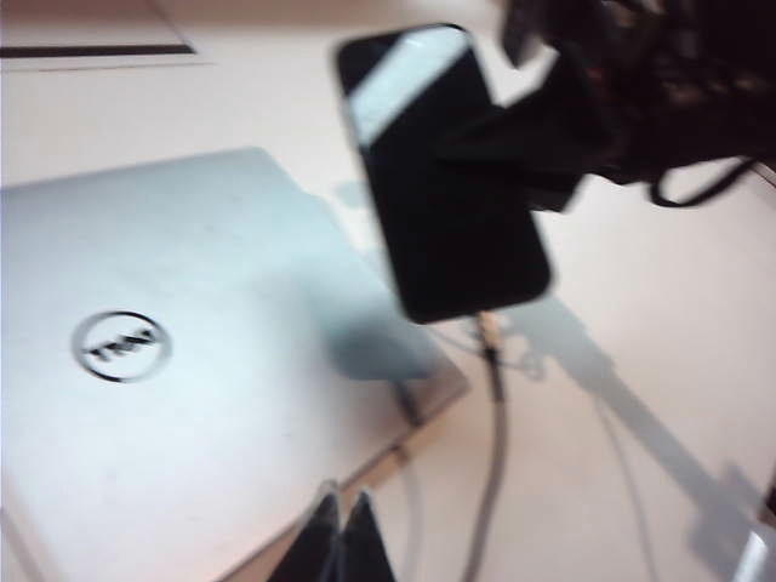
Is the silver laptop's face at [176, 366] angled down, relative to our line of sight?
No.

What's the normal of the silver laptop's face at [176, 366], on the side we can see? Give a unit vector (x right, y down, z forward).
(0.39, -0.62, -0.68)

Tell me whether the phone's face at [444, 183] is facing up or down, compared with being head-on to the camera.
Up.

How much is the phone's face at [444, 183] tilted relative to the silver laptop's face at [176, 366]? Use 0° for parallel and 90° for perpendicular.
37 degrees.

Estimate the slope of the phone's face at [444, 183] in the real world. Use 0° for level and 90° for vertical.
38 degrees.

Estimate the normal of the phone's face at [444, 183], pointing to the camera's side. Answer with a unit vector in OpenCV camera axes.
(0.01, -0.21, -0.98)

